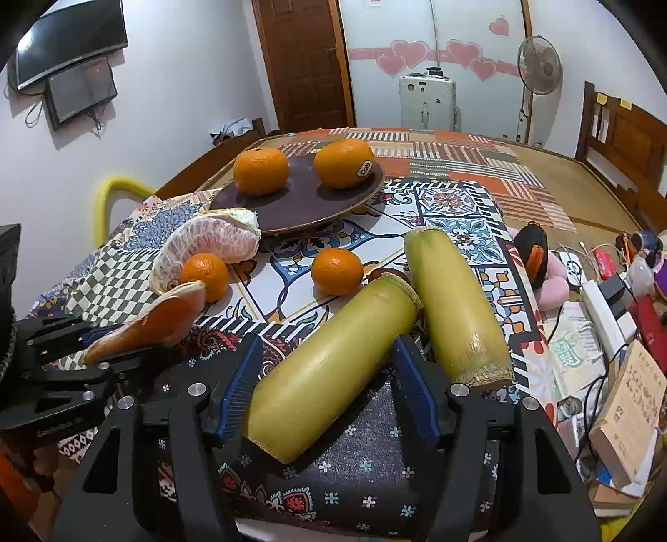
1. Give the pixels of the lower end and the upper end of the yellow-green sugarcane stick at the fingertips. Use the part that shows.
(254, 445) and (404, 281)
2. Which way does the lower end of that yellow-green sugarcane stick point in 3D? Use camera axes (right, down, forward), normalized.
(-0.63, 0.54, -0.56)
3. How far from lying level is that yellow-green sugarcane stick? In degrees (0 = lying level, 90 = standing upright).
3 degrees
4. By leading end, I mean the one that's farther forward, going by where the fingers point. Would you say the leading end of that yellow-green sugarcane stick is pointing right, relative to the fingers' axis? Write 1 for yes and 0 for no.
1
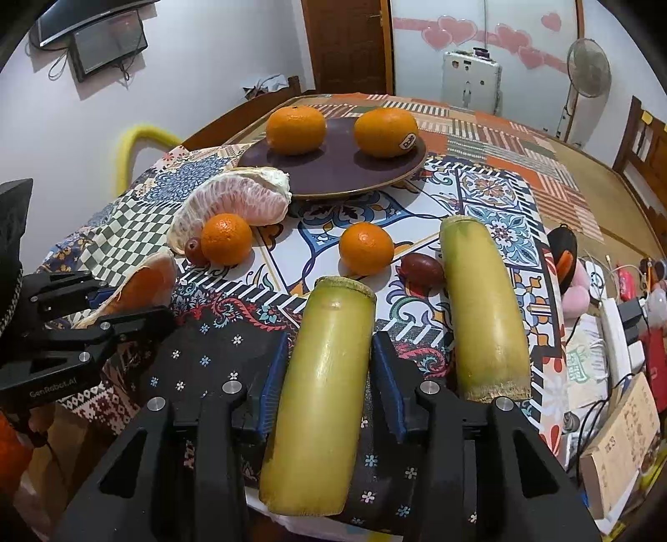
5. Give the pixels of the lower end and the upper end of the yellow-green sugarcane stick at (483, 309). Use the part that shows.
(498, 406) and (455, 214)
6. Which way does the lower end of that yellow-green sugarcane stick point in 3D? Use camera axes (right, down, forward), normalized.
(-0.08, 0.79, -0.61)
